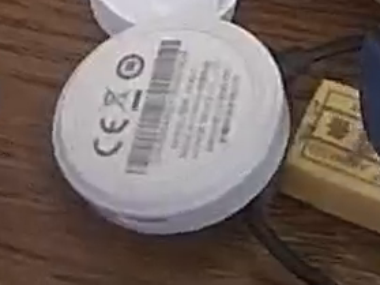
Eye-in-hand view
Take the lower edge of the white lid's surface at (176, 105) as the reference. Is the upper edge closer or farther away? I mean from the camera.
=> closer
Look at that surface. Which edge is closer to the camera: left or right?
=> right
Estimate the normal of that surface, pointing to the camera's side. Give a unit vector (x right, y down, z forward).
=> (-0.19, 0.18, -0.97)
